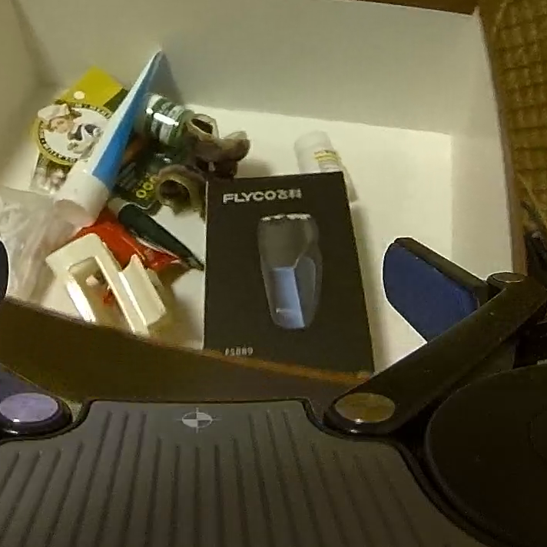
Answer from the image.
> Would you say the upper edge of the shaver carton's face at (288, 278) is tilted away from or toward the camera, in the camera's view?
Away from the camera.
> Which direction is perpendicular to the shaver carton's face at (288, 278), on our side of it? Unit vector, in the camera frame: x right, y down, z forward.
(-0.01, -0.53, -0.85)
